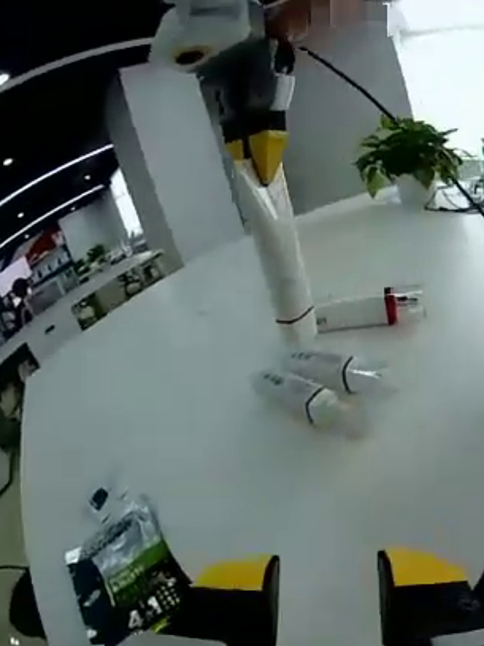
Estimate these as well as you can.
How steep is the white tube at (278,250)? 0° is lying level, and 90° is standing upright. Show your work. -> Ends: lower (303,344); upper (253,157)
Axis, upper to lower (right, down, forward): (0.31, 0.88, 0.35)
Up: (-0.35, -0.86, -0.37)
Result: 87°
